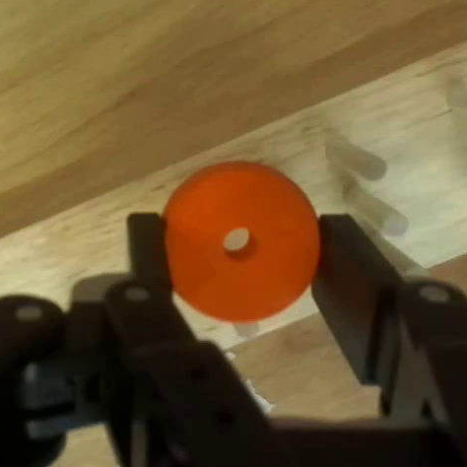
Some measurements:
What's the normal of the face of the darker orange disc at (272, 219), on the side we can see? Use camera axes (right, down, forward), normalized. [0.11, 0.02, -0.99]
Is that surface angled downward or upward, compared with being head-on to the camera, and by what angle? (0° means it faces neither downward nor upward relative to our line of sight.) 0°
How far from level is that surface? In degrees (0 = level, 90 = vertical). 16°
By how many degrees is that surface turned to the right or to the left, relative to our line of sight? to the right by 9°
